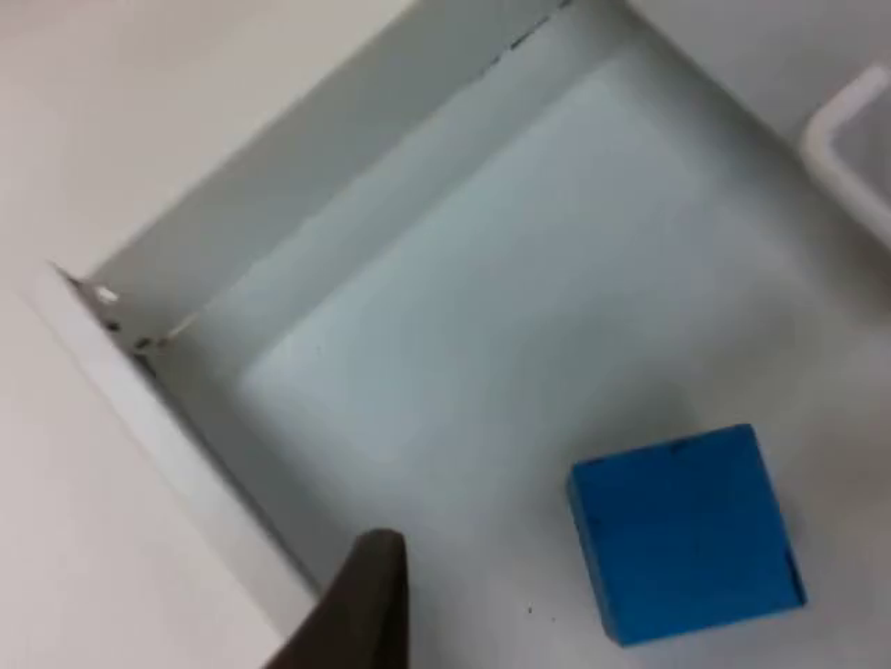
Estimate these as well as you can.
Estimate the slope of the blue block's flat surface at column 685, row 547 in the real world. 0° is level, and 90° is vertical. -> 9°.
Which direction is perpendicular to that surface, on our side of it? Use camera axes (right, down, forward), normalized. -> (-0.12, -0.26, -0.96)
